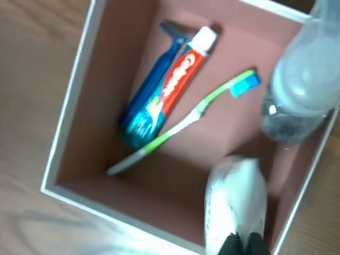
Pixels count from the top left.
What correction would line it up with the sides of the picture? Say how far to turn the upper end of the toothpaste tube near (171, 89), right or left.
turn it 34° left
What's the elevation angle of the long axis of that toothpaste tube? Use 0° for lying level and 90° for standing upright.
5°
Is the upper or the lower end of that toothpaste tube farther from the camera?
lower
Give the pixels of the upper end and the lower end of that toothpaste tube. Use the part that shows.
(211, 30) and (131, 147)
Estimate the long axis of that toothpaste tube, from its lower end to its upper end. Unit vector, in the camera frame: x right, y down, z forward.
(0.54, -0.78, -0.31)
